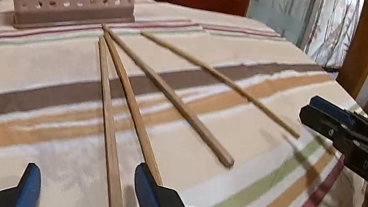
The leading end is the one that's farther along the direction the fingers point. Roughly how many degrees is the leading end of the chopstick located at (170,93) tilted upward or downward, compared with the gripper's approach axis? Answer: Up by 27 degrees
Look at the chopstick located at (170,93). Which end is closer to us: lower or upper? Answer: Lower
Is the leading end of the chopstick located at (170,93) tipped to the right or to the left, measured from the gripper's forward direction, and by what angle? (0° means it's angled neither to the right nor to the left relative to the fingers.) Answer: Left by 21 degrees
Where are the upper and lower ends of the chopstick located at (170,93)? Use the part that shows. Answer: (102,25) and (231,167)
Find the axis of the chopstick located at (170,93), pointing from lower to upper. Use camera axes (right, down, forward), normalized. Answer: x=-0.58, y=-0.62, z=0.52
